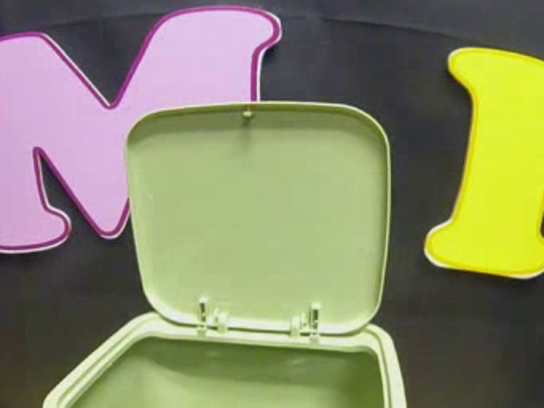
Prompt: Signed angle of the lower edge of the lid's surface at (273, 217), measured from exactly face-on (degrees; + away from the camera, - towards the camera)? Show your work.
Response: Normal (right, down, forward): [-0.15, 0.11, -0.98]
Result: 8

